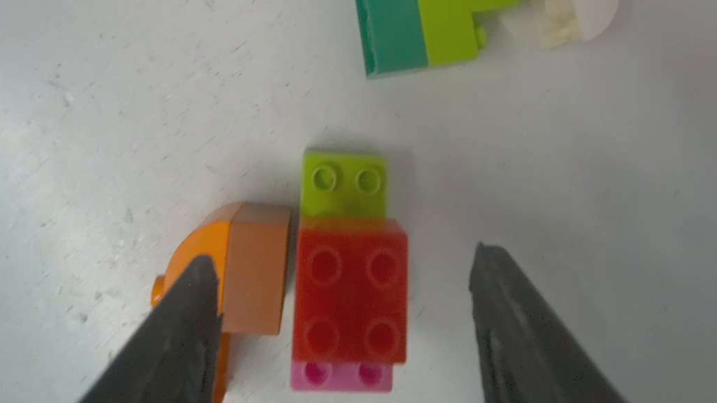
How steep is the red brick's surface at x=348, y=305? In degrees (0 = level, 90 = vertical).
3 deg.

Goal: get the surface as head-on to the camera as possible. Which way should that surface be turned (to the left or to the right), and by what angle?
Turn it 5 deg left.

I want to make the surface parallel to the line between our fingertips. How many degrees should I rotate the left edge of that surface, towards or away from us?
Turn it 1 deg away from us.

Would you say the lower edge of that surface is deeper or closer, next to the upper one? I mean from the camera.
Deeper.

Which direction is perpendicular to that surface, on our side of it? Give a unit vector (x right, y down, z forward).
[0.11, 0.17, -0.98]

